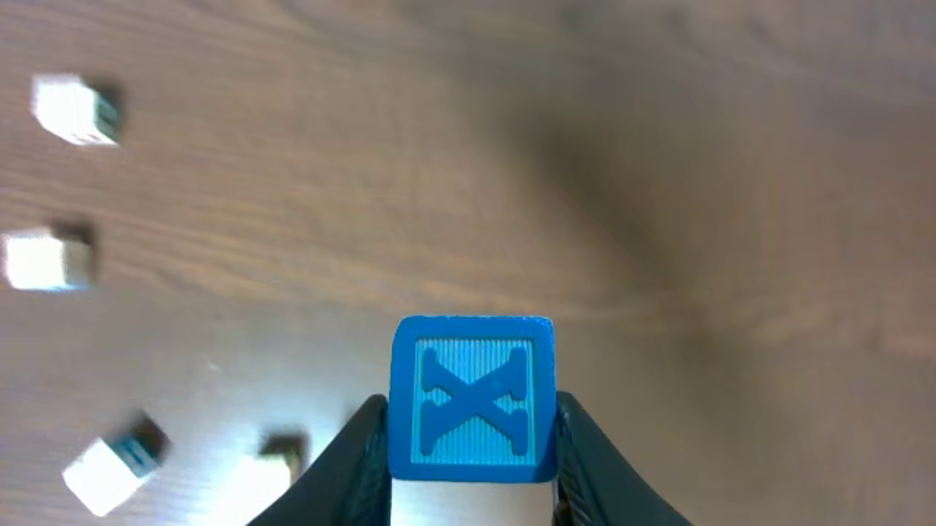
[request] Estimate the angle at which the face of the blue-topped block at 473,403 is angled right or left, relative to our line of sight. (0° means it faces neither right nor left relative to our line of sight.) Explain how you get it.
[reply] Normal (right, down, forward): x=0.00, y=-0.33, z=-0.94
Result: 1° right
